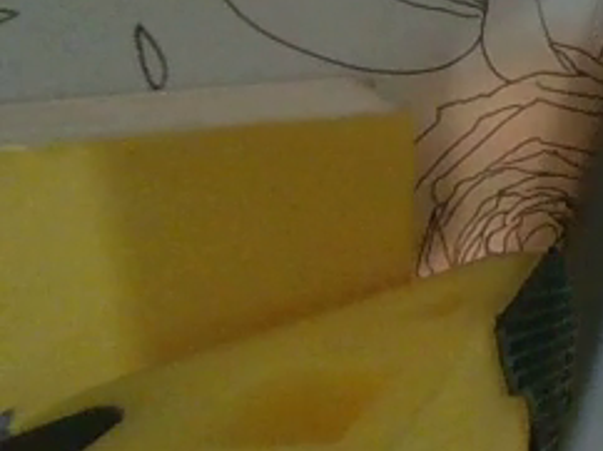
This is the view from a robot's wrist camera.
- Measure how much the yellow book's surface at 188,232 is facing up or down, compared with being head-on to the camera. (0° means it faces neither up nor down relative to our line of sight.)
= 16 deg down
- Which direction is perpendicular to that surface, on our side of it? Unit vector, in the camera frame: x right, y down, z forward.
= (0.20, 0.27, -0.94)
